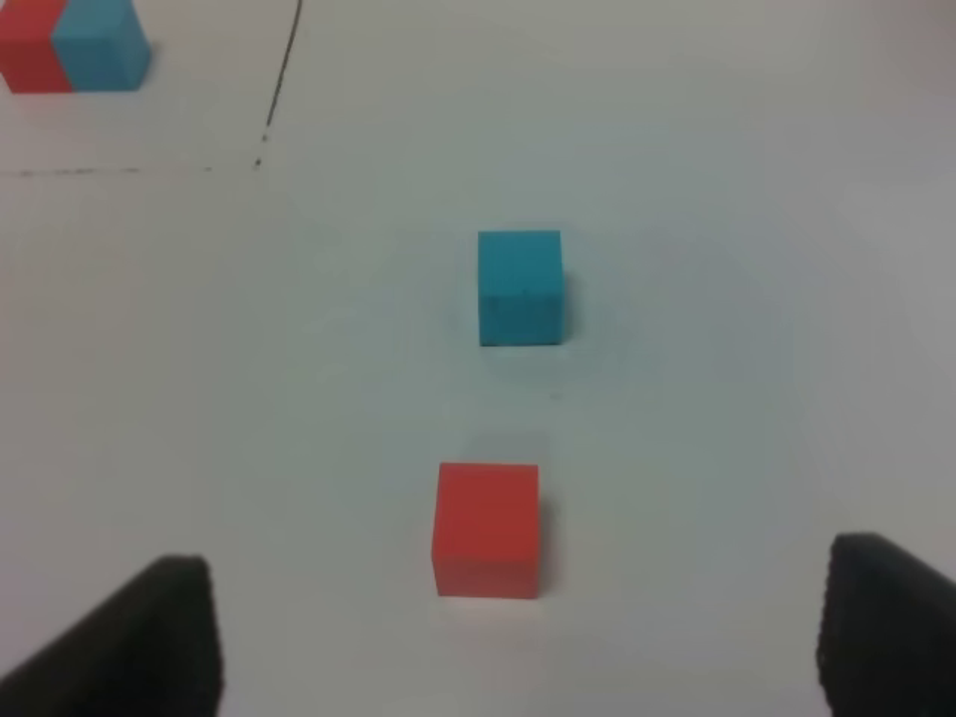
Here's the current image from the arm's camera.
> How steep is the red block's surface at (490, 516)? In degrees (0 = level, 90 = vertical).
5°
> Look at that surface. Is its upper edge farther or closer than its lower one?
Farther
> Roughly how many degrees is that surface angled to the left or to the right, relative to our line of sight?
Left by 3°
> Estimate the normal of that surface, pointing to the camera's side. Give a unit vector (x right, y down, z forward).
x=-0.06, y=-0.56, z=-0.83
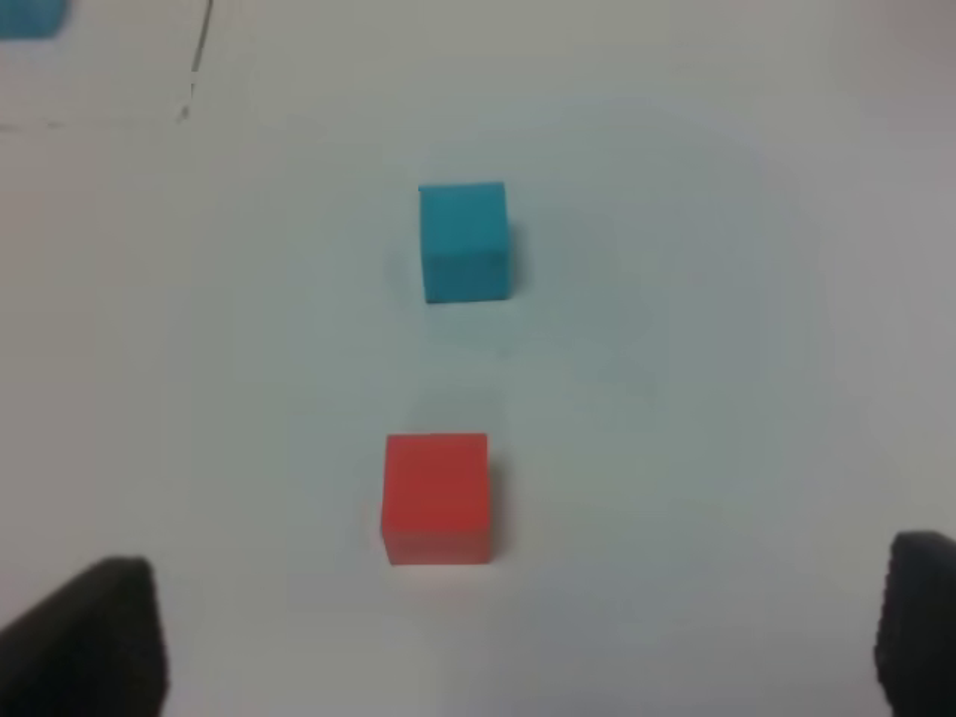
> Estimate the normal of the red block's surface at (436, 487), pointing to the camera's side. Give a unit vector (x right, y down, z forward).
x=-0.04, y=-0.44, z=-0.90
